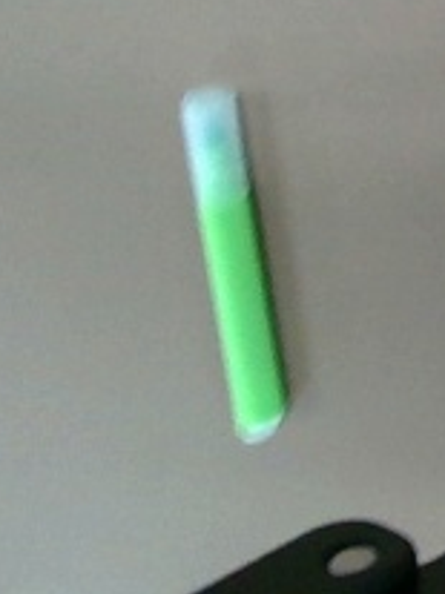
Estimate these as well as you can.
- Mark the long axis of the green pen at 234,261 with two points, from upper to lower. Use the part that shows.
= 206,88 and 264,441
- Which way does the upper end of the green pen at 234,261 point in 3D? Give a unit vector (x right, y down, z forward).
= x=-0.17, y=-0.84, z=-0.52
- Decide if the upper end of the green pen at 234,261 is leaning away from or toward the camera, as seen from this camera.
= toward
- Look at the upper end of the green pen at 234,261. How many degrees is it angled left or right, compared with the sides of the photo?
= 9° left
